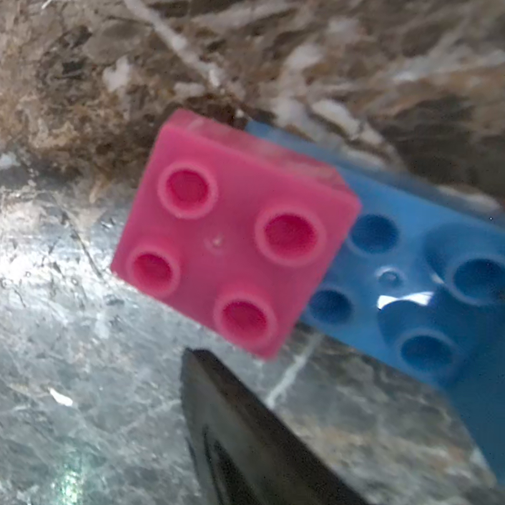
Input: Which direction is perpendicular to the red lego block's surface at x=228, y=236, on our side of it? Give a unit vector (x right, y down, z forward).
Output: x=0.01, y=0.40, z=-0.92
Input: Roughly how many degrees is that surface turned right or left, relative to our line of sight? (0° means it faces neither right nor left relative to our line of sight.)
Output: left by 2°
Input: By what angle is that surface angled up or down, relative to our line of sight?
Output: down by 22°
